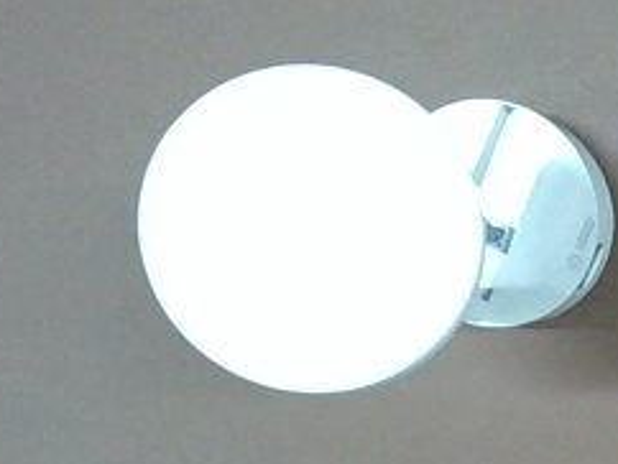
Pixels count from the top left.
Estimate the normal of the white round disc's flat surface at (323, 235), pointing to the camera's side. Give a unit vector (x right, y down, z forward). x=-0.30, y=-0.23, z=-0.92
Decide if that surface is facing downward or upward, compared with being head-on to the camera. Up.
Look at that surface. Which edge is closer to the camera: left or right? Right.
